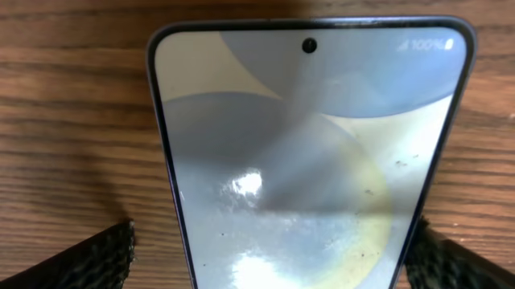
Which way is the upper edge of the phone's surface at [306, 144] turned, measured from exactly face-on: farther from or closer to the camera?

Closer.

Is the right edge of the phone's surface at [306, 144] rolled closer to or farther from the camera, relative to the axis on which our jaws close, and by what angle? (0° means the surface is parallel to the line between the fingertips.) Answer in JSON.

{"direction": "closer", "degrees": 1}

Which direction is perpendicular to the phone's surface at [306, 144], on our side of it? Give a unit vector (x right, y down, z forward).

[-0.03, 0.43, -0.90]

